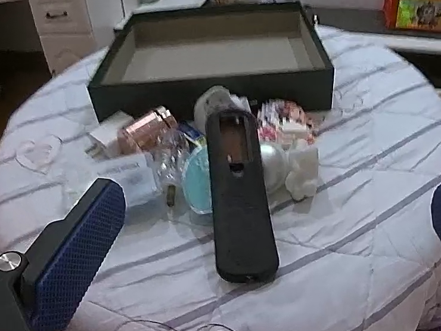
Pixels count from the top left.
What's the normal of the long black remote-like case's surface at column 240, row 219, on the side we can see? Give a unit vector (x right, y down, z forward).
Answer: (0.01, -0.47, -0.88)
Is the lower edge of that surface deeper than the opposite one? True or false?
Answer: false
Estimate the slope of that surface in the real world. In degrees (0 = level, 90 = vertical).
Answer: 19 degrees
